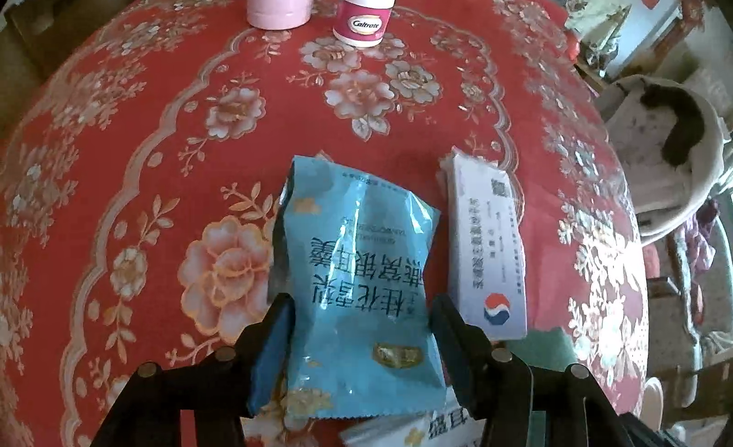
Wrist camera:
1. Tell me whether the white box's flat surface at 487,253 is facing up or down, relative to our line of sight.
Up
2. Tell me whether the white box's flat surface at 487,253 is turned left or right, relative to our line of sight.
Right
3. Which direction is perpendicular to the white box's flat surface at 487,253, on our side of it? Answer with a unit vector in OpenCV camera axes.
(0.20, -0.39, -0.90)
